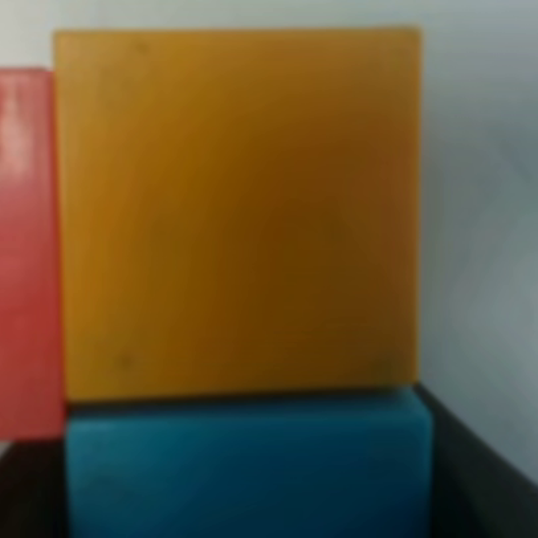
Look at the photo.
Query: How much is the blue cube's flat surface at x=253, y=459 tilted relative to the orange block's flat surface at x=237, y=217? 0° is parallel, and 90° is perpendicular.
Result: 4 degrees
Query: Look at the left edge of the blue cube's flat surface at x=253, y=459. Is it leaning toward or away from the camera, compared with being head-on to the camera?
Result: toward
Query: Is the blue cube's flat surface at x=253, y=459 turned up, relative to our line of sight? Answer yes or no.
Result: no
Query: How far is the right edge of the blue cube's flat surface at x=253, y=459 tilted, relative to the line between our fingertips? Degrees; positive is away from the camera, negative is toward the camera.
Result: 4
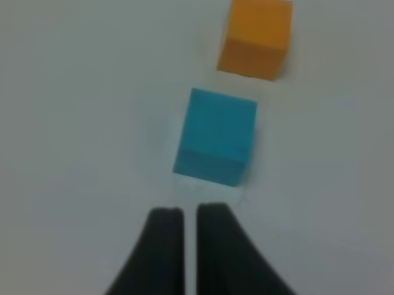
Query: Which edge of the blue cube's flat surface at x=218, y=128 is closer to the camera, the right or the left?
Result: left
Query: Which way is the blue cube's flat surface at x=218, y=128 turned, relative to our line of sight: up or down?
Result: up
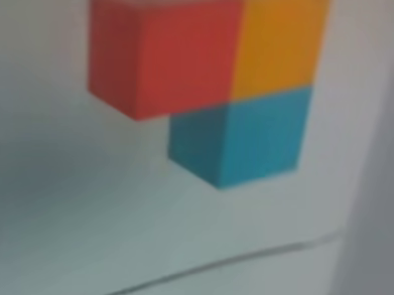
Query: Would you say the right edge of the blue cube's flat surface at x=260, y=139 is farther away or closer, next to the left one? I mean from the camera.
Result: farther away
